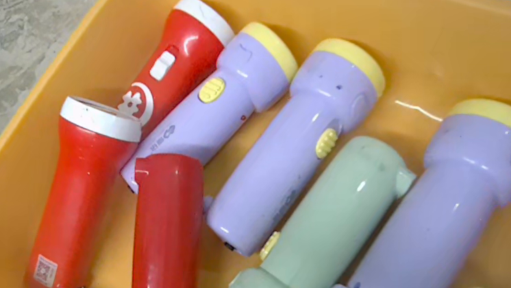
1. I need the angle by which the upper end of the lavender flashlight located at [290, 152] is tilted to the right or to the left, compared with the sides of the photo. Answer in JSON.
{"direction": "right", "degrees": 37}
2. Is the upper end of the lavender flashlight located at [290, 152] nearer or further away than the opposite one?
further away
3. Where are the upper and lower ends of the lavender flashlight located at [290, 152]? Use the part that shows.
[365, 51] and [223, 243]
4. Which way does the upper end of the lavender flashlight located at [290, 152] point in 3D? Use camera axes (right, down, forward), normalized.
x=0.61, y=-0.77, z=0.21
